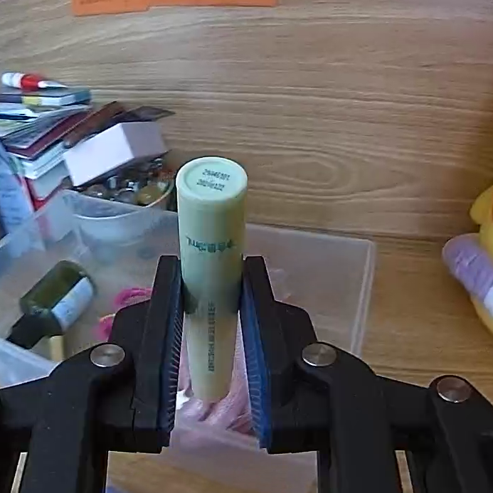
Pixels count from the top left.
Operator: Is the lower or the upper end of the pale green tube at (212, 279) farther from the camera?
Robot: The lower end
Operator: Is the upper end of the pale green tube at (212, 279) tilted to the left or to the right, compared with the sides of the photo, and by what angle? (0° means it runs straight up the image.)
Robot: To the right by 1°
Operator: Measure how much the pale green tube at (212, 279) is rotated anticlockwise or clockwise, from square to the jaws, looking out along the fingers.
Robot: 0°
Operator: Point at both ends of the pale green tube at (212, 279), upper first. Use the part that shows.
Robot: (214, 157) and (209, 400)
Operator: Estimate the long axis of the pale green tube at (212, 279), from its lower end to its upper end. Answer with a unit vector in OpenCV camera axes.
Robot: (0.06, -0.78, -0.62)
